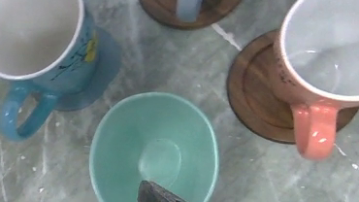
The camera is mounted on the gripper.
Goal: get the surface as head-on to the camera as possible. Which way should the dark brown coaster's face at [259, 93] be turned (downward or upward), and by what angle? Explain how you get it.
Normal (right, down, forward): (0.00, -0.21, -0.98)
Result: Turn it down by 13 degrees
